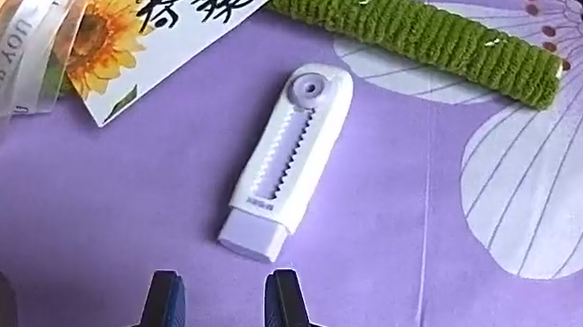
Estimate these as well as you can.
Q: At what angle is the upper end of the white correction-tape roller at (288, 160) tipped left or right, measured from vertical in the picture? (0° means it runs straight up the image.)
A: Right by 26 degrees.
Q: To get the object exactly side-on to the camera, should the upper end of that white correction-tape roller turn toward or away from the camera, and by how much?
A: Turn it toward the camera by 20 degrees.
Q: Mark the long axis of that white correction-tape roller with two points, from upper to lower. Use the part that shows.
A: (333, 64) and (241, 255)
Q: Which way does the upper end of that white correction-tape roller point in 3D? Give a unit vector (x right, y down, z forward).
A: x=0.41, y=-0.85, z=0.33
